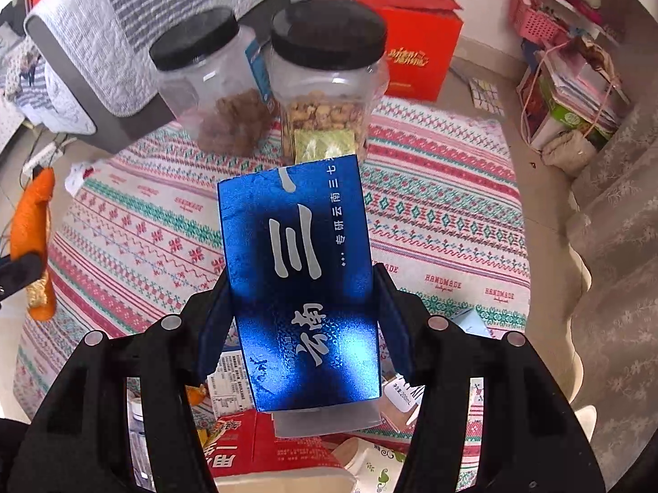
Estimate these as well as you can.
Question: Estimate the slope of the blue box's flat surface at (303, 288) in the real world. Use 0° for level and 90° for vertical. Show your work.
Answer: Normal (right, down, forward): x=0.06, y=0.00, z=-1.00
Up: x=0.03, y=-0.30, z=-0.95
Result: 18 deg

